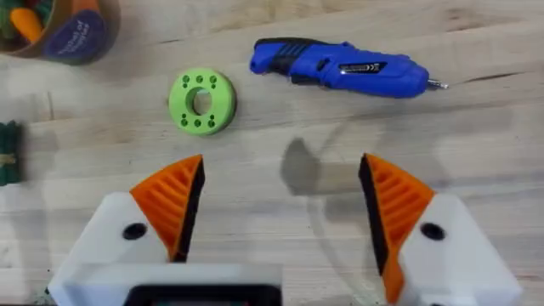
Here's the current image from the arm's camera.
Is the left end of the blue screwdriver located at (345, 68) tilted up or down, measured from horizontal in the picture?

up

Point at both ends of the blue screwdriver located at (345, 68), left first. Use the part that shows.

(252, 50) and (447, 87)

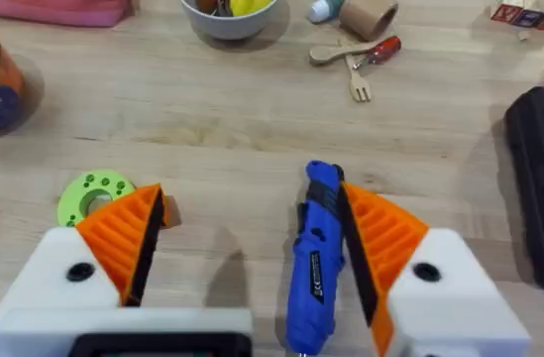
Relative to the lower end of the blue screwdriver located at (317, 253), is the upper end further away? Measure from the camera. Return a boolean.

true

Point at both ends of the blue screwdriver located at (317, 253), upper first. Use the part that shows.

(325, 161) and (308, 356)

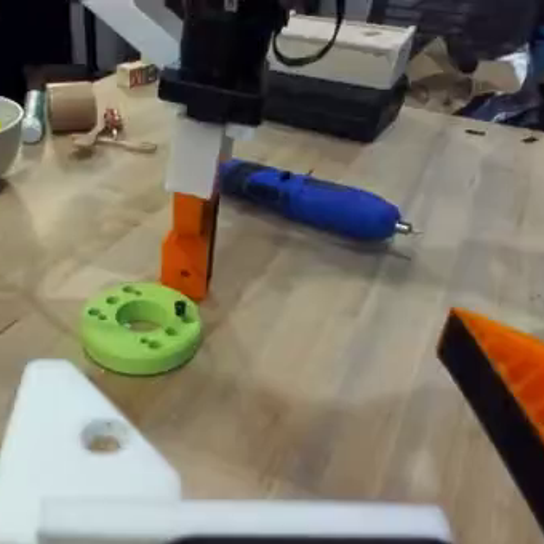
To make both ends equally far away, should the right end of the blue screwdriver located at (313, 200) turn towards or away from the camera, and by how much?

turn it away from the camera by 20°

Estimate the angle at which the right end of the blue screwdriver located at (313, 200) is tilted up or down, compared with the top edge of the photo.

down by 18°

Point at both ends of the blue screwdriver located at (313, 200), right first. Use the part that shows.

(413, 232) and (218, 170)

